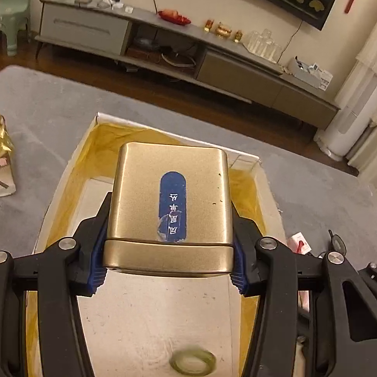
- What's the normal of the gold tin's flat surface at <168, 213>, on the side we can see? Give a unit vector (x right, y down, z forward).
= (0.11, -0.42, -0.90)
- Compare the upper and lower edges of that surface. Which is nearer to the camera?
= The lower edge.
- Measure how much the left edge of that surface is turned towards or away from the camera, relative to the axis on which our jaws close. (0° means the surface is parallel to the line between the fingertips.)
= 1 degree towards the camera.
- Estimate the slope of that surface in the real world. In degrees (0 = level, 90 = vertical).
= 21 degrees.
